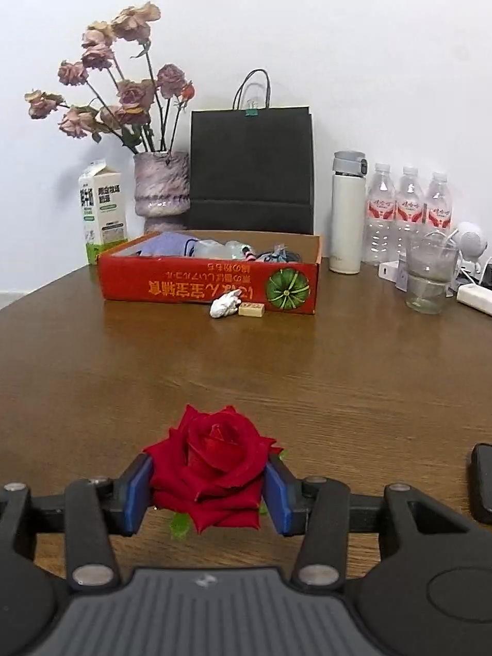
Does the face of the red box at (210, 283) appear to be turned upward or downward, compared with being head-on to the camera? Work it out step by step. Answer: Normal (right, down, forward): x=-0.22, y=0.43, z=-0.88
Result: Downward.
